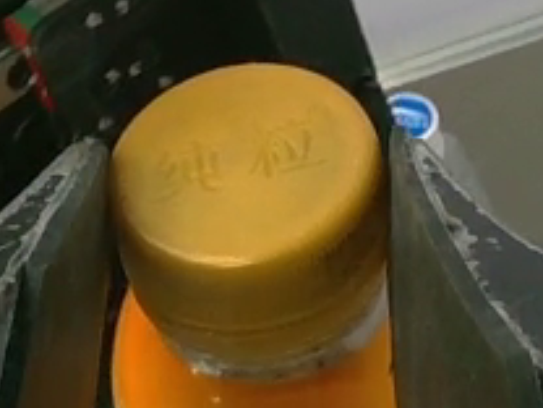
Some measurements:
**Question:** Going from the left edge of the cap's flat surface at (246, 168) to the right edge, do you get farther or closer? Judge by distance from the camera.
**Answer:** closer

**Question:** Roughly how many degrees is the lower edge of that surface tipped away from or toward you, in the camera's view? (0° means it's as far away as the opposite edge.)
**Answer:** toward by 41°

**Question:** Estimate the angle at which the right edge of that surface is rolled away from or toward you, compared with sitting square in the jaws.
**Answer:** toward by 11°

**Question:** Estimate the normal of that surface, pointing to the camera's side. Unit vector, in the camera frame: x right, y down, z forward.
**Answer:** [-0.18, -0.61, -0.77]

